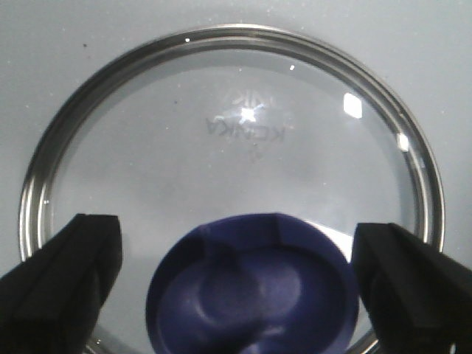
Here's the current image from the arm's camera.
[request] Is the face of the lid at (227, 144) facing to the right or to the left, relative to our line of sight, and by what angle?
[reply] 2 deg to the right
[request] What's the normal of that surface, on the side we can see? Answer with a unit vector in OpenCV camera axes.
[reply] [0.06, 0.23, -0.97]
